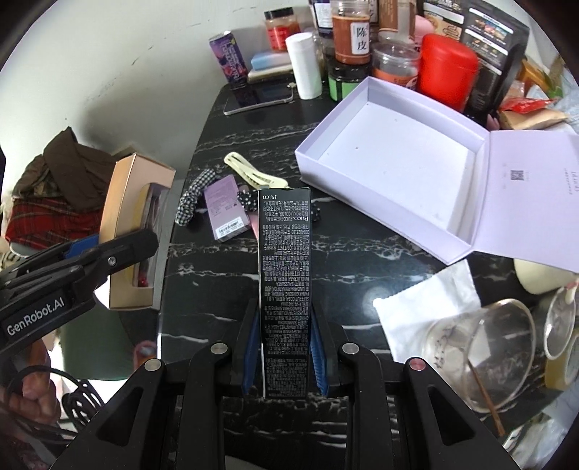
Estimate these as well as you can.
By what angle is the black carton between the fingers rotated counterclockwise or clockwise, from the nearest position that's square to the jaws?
1 degree counterclockwise.

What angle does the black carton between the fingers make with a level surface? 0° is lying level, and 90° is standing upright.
18 degrees.

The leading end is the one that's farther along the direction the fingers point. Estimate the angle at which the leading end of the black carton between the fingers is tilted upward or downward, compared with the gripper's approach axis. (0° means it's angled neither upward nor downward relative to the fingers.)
75 degrees upward.

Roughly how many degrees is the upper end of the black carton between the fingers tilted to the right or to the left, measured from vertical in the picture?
1 degree to the left.

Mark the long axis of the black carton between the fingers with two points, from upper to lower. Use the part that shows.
(284, 188) and (286, 399)

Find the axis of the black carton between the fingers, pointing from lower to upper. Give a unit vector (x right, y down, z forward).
(-0.01, -1.00, 0.06)

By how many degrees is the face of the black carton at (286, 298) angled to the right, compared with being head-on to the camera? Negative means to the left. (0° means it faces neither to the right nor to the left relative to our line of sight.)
-4

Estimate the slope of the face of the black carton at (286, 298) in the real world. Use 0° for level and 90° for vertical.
20 degrees.

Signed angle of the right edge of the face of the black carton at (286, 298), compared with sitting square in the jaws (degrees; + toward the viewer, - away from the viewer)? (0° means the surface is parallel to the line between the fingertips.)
5

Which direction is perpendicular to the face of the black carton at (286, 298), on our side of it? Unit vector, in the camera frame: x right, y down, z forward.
(-0.06, -0.06, -1.00)

